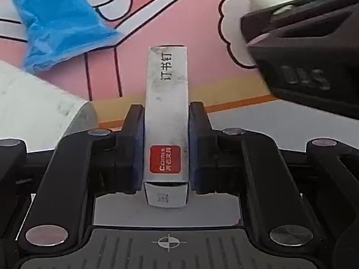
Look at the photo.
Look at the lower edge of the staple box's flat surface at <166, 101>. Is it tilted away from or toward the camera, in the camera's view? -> Toward the camera.
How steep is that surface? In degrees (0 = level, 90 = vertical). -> 5 deg.
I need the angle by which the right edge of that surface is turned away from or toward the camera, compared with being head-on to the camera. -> Toward the camera by 3 deg.
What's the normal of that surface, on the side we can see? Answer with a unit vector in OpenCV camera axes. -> x=-0.02, y=-0.47, z=-0.88
